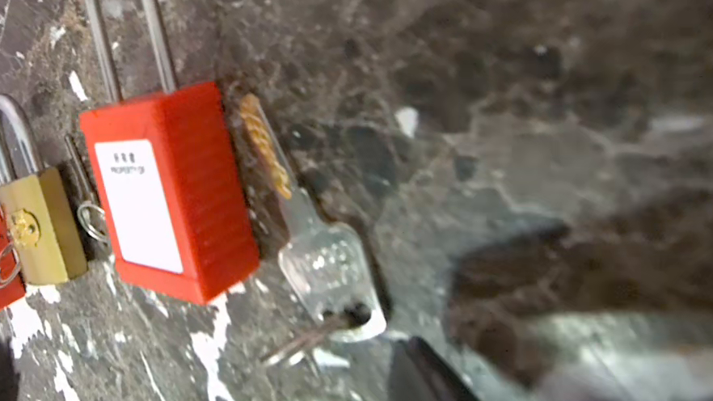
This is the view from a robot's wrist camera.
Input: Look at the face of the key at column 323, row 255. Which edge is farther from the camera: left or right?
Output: Left
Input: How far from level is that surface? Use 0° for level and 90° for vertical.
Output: 0 deg
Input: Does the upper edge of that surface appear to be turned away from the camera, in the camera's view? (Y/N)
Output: N
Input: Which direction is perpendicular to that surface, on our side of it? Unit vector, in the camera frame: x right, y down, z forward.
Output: [-0.55, 0.37, -0.75]
